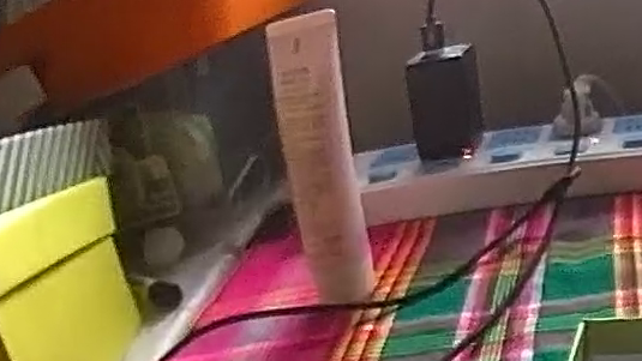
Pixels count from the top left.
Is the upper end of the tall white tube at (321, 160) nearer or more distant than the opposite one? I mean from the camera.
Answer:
nearer
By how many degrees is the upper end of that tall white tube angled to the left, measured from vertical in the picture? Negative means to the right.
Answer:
9
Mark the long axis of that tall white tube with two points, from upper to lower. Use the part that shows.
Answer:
(304, 13) and (350, 305)
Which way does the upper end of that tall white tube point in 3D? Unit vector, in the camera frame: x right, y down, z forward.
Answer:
[-0.23, -0.95, -0.22]
